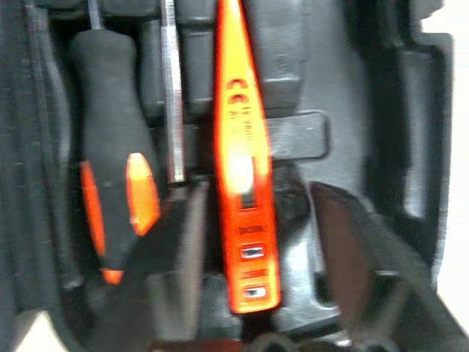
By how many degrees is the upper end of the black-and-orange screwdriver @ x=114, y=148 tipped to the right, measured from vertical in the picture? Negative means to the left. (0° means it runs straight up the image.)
-6
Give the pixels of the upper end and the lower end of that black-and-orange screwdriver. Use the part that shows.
x=100, y=0 and x=127, y=281
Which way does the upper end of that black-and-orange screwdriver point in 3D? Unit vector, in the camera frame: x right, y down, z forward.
x=-0.08, y=-1.00, z=-0.05
